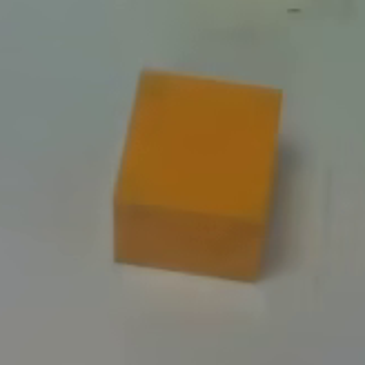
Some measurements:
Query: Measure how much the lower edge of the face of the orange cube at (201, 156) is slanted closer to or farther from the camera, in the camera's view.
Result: closer to the camera by 26°
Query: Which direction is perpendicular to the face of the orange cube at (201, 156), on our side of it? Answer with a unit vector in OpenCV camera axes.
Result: (0.00, -0.42, -0.91)
